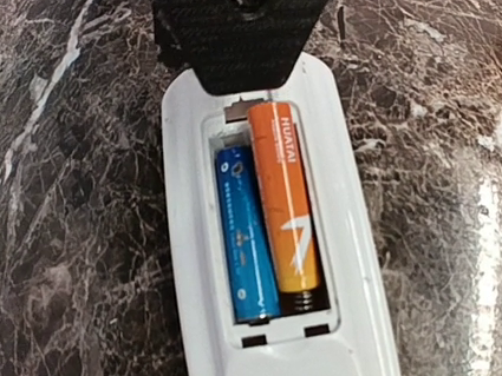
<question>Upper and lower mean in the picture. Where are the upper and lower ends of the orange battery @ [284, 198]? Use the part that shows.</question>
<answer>[270, 102] and [299, 294]</answer>
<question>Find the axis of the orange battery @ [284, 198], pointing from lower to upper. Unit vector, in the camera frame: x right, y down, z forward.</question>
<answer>x=-0.14, y=-0.98, z=0.16</answer>
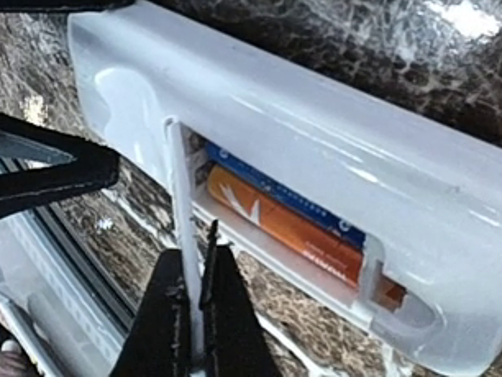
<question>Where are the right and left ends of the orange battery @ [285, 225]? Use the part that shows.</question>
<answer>[363, 273] and [208, 174]</answer>
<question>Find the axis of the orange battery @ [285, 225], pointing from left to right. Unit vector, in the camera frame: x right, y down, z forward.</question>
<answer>x=0.74, y=0.49, z=-0.45</answer>
